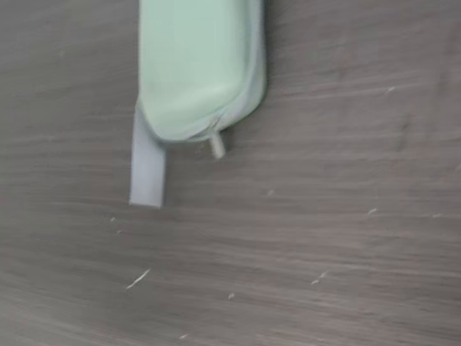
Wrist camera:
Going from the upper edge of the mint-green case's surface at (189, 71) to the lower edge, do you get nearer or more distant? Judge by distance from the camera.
nearer

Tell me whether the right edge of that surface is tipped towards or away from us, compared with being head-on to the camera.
towards

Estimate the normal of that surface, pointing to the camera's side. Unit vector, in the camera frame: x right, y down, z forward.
[-0.45, -0.31, -0.84]

